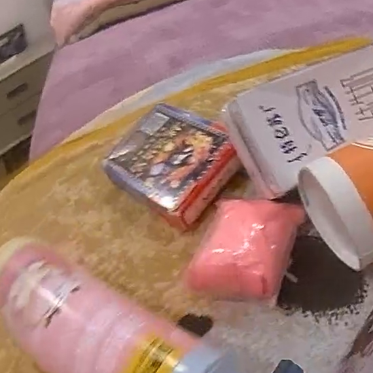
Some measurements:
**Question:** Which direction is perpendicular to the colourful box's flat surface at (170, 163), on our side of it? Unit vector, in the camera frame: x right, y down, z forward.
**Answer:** [-0.44, -0.60, -0.67]

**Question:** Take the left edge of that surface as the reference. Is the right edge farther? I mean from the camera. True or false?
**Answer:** False.

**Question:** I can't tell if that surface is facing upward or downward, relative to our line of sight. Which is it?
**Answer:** Upward.

